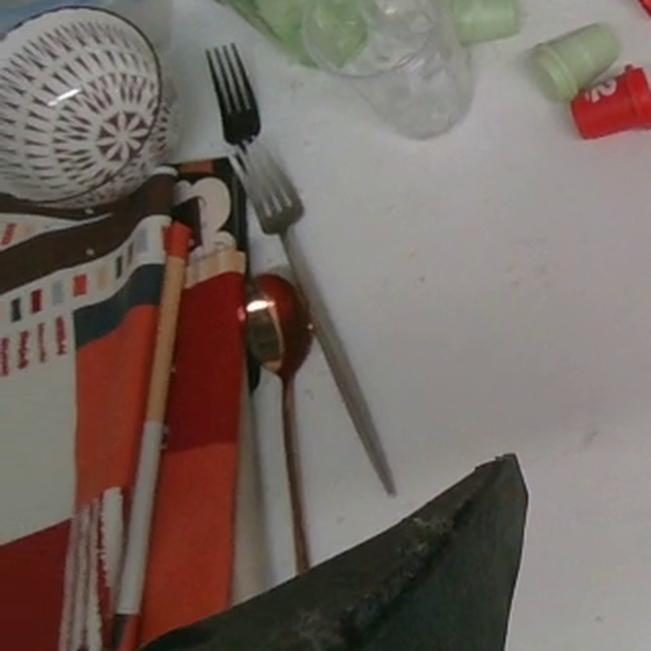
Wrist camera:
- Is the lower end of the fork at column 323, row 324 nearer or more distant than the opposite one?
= Nearer.
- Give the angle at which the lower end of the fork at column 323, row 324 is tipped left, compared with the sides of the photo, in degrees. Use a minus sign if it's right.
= -22
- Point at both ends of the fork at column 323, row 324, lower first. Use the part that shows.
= column 393, row 494 and column 250, row 142
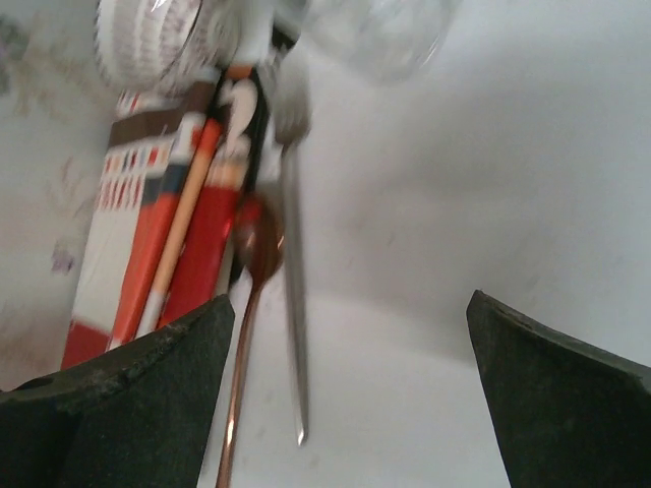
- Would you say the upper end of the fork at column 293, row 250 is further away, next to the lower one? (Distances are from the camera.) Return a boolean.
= True
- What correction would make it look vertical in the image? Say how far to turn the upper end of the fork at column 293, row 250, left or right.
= Turn it 2 degrees right.
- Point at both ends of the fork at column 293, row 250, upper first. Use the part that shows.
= column 286, row 57 and column 301, row 445
